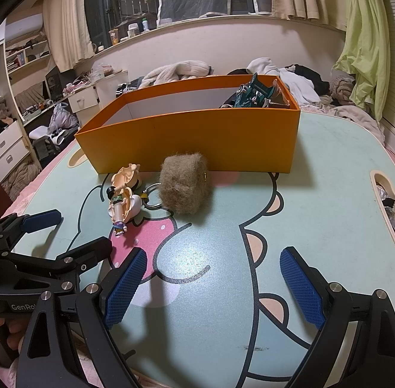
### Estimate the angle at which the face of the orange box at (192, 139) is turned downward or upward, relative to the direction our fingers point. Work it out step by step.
Normal (right, down, forward): [-0.22, 0.77, -0.60]
Fingers: [0.07, -0.22, 0.97]
Result: Down by 38 deg.

